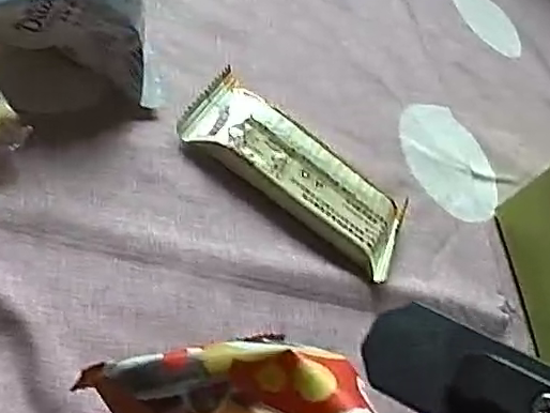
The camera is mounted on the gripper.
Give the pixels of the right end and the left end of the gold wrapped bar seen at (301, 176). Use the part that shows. (405, 259) and (195, 96)
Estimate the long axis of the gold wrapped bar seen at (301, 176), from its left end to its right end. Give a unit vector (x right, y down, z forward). [0.79, 0.61, 0.08]
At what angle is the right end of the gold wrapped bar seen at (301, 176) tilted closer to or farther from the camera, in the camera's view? 5° farther
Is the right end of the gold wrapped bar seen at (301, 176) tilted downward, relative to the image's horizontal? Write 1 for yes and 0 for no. 1
